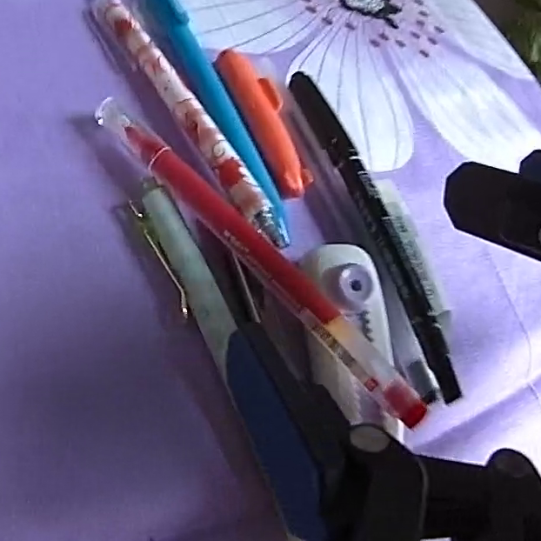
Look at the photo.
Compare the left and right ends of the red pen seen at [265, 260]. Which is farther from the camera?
the left end
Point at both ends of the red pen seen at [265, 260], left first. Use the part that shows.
[100, 104] and [420, 421]
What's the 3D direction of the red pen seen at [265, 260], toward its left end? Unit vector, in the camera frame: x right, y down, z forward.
x=-0.70, y=-0.68, z=0.20
